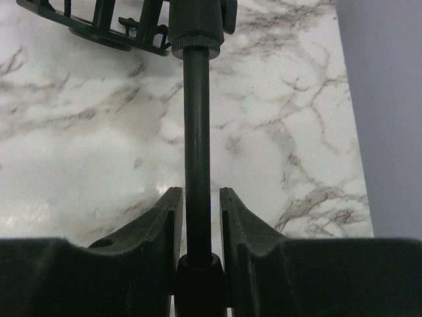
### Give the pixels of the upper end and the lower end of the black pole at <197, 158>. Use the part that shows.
<194, 47> and <200, 267>

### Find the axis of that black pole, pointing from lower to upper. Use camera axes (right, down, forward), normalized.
x=-0.03, y=-1.00, z=-0.02

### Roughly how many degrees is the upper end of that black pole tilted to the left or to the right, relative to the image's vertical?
left by 2 deg

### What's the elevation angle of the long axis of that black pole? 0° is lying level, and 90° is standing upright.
7 deg

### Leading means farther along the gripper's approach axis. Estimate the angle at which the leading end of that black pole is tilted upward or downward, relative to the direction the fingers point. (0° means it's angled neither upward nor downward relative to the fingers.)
up by 42 deg

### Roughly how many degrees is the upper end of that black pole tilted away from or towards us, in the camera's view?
towards by 1 deg

